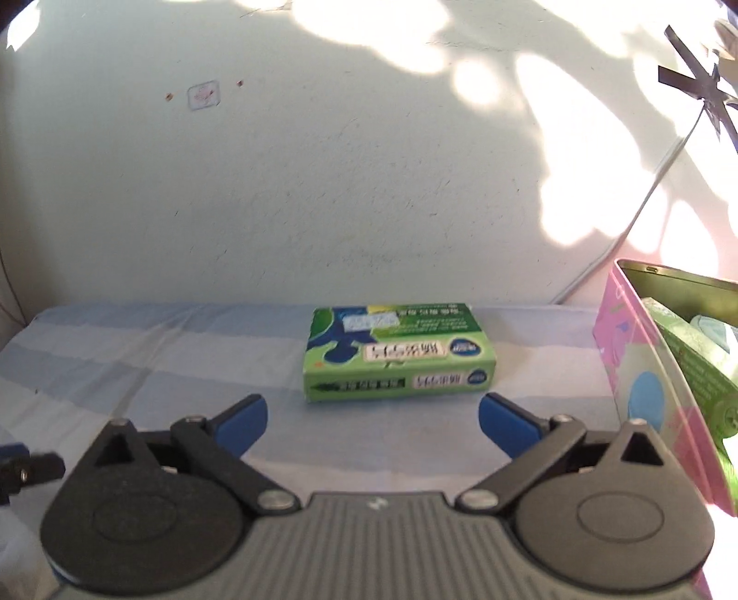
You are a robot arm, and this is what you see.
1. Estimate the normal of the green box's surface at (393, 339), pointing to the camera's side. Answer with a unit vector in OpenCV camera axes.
x=-0.05, y=-0.85, z=-0.52
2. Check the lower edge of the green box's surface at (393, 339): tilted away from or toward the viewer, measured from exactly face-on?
toward
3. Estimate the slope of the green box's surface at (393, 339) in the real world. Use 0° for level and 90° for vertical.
1 degree
